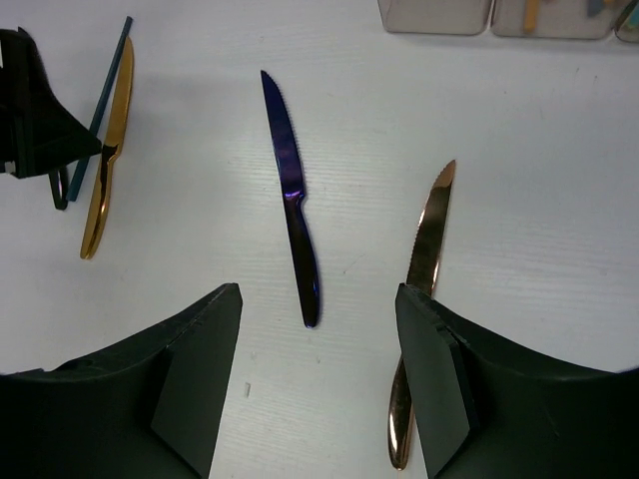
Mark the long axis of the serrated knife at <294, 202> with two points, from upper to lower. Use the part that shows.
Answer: <271, 69> and <315, 327>
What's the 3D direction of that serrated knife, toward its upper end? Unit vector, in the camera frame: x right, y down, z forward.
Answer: (-0.17, -0.97, 0.15)
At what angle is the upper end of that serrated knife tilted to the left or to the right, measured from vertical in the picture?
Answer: to the left by 10 deg
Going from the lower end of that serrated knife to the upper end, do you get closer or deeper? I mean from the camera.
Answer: deeper
